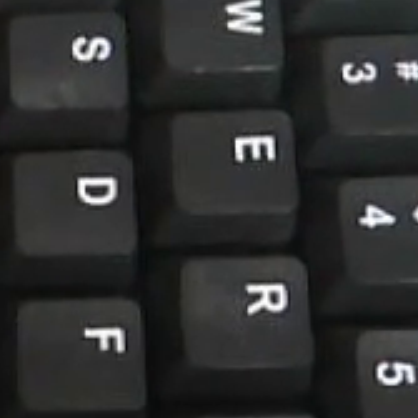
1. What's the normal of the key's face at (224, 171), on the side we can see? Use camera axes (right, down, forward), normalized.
(0.16, -0.43, -0.89)
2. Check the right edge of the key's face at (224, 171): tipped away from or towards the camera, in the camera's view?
Away
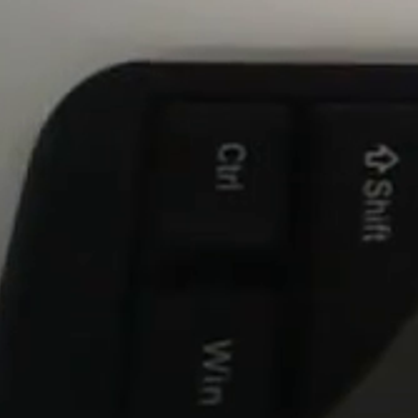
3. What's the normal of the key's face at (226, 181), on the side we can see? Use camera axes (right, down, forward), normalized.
(-0.21, -0.34, -0.92)
